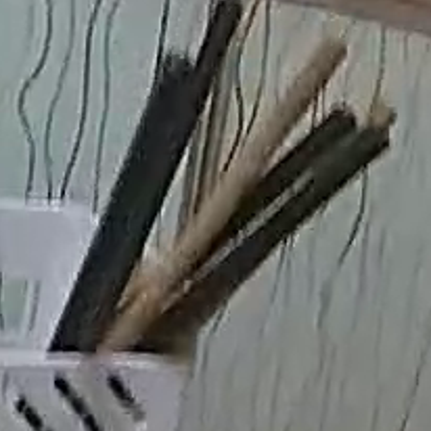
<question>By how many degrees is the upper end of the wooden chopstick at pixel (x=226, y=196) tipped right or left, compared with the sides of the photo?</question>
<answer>37 deg right</answer>
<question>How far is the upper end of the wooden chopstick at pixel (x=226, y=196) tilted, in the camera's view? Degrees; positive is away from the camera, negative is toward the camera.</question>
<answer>-3</answer>
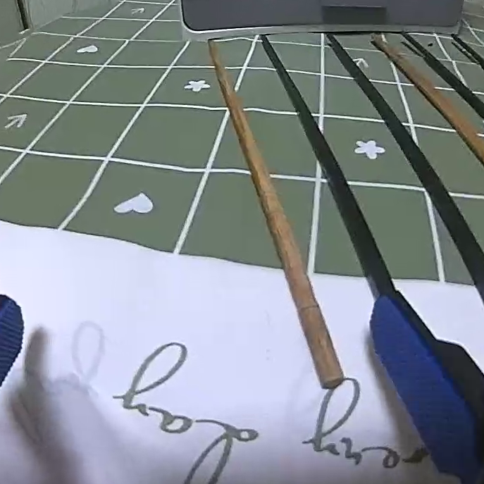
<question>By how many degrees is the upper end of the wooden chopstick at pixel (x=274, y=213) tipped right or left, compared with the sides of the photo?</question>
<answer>20 deg left</answer>
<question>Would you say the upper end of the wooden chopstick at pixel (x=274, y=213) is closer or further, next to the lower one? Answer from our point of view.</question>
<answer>Further</answer>
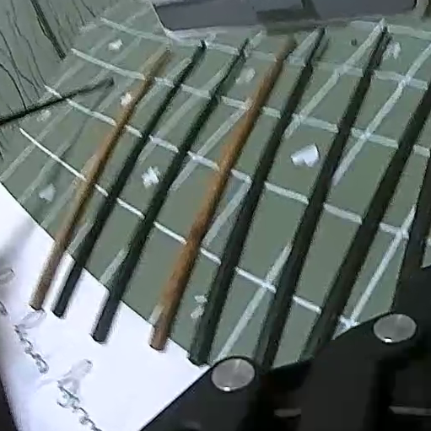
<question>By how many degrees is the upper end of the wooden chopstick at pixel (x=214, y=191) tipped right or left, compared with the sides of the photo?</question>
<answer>24 deg right</answer>
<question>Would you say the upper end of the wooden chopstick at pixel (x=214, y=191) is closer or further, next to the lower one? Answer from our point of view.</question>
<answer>Further</answer>
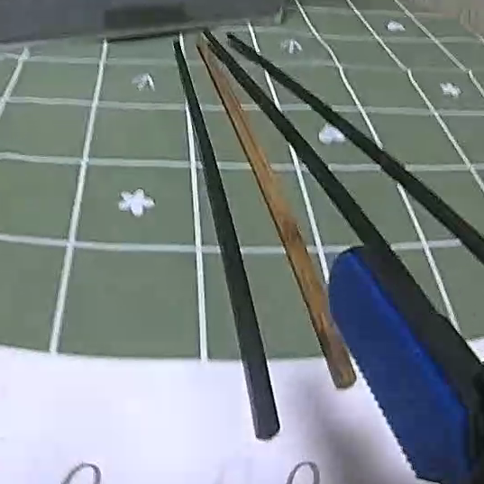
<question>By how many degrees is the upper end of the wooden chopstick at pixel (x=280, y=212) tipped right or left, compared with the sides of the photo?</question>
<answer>23 deg left</answer>
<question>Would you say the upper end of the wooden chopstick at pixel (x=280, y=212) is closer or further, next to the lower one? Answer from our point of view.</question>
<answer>Further</answer>
